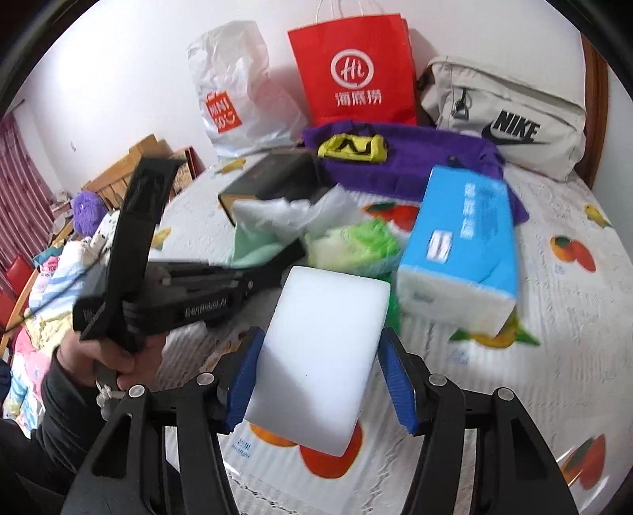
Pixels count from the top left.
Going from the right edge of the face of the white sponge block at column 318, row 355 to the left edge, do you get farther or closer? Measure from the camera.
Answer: farther
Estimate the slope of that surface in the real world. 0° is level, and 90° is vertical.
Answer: 14°
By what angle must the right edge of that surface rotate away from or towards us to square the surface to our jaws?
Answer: turn it away from us by 8°
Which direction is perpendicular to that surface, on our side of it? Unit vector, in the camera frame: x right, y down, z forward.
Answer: x=-0.15, y=-0.50, z=-0.86
